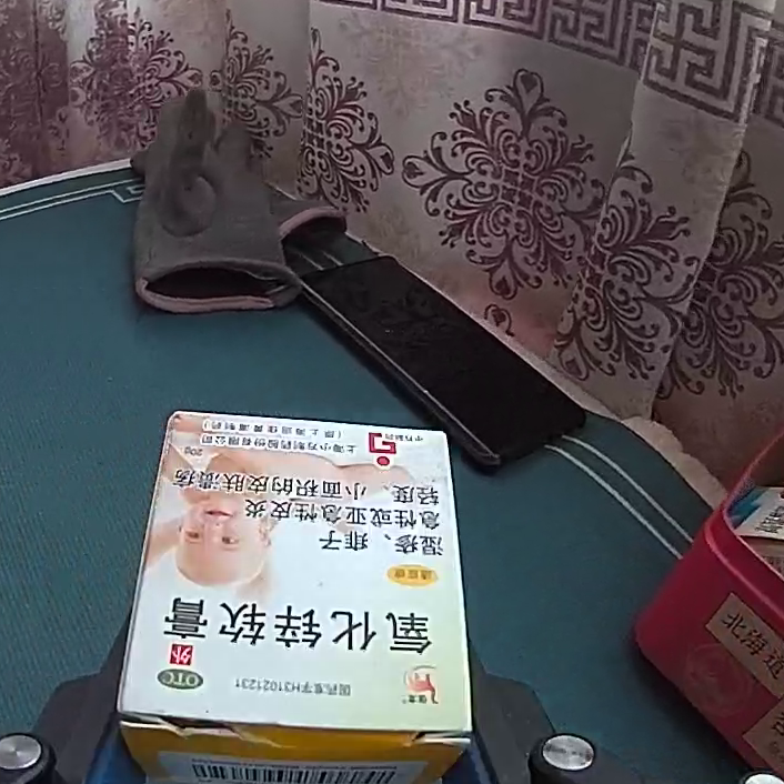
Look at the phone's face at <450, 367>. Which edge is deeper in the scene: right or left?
right
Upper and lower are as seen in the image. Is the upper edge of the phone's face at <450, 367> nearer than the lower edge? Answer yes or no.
no
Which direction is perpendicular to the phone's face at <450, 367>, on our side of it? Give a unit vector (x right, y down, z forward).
x=0.18, y=-0.76, z=-0.63
